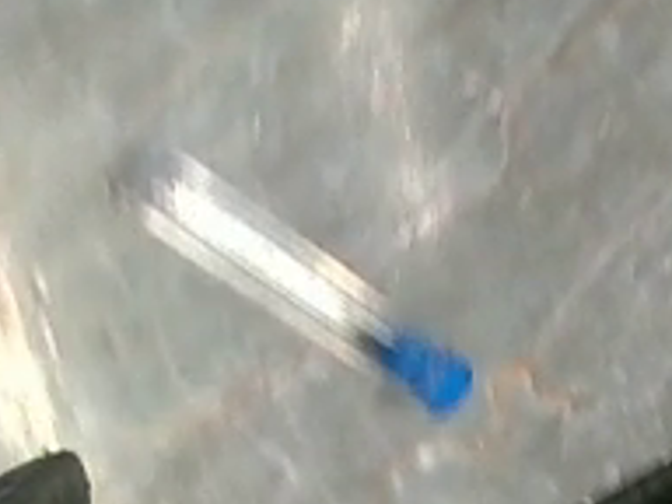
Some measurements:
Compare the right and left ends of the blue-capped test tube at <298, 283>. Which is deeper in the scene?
the right end

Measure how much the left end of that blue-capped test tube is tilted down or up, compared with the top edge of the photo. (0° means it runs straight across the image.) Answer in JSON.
{"direction": "up", "degrees": 35}

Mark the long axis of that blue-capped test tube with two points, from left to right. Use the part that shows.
<125, 162> and <466, 400>

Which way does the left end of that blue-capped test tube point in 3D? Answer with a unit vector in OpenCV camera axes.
(-0.70, -0.52, -0.49)

